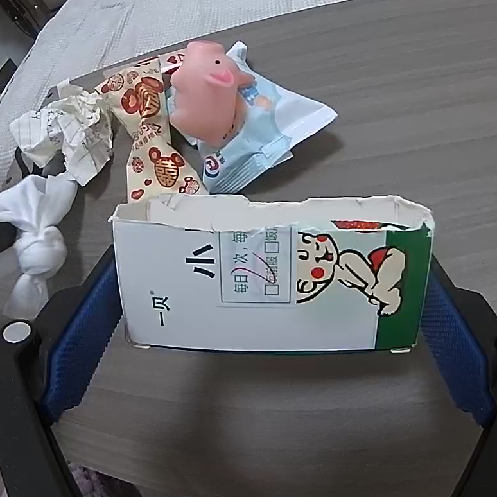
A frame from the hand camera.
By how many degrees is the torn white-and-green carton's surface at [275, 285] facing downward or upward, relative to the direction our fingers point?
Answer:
Up by 12°.
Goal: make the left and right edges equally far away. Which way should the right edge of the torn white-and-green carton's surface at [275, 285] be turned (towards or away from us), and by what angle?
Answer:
Turn it away from us by 2°.
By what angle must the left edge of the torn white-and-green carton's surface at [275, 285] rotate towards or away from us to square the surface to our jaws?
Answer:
Turn it towards us by 3°.
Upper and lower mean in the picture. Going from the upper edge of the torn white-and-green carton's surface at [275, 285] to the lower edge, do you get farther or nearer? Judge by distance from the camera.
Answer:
Farther.
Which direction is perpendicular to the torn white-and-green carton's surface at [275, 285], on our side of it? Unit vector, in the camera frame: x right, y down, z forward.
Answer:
x=-0.10, y=0.28, z=-0.95
